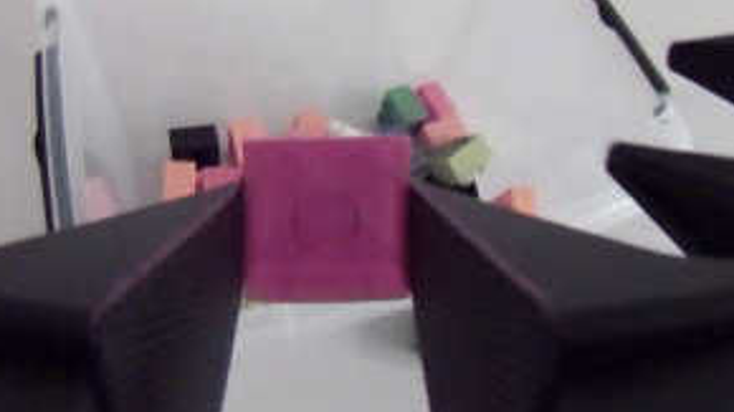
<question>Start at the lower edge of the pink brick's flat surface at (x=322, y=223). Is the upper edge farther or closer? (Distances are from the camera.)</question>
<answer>closer</answer>
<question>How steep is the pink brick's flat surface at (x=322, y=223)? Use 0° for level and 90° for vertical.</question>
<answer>34 deg</answer>
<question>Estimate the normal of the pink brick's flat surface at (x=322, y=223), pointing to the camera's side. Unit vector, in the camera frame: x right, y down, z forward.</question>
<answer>(0.04, 0.15, -0.99)</answer>
